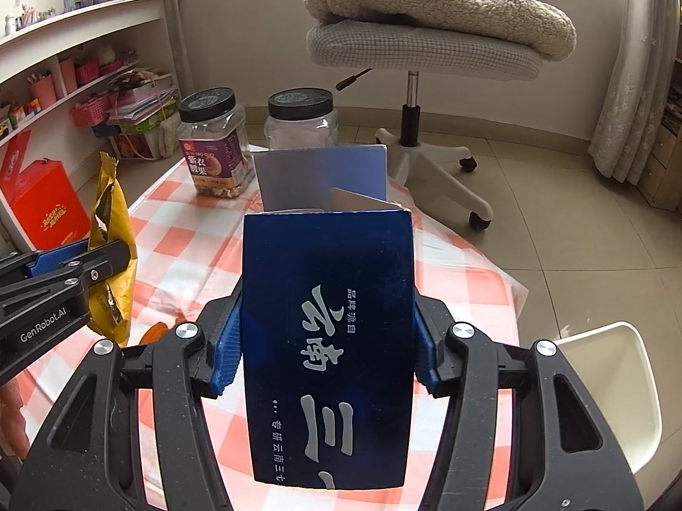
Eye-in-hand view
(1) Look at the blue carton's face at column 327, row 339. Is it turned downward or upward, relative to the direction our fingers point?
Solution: up
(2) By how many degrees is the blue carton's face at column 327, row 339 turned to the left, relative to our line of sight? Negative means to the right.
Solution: 5
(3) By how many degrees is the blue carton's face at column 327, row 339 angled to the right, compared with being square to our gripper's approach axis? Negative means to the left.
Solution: -6
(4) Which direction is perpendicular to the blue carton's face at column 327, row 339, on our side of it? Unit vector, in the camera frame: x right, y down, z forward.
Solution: x=-0.04, y=-0.10, z=-0.99
